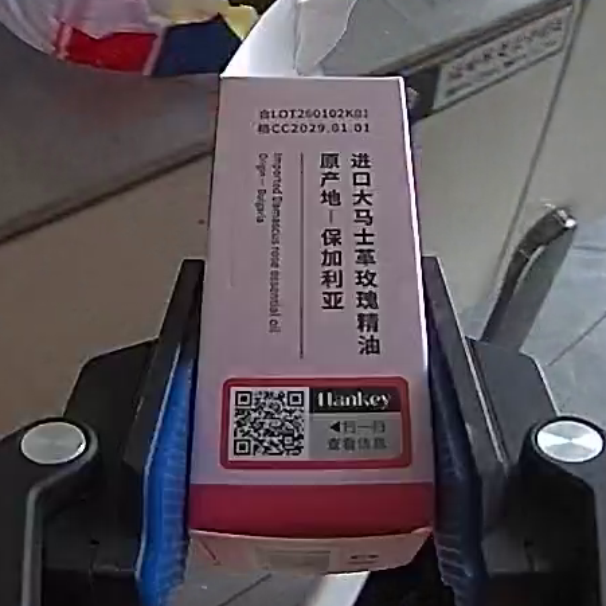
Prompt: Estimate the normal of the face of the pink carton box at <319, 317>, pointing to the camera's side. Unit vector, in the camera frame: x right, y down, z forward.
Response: [-0.01, -0.44, -0.90]

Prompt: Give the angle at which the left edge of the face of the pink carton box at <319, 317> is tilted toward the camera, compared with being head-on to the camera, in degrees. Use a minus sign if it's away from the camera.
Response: 0

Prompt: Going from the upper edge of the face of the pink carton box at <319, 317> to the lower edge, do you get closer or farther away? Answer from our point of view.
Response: Closer.

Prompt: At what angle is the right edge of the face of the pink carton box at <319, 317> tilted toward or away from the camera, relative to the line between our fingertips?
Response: 0 deg.

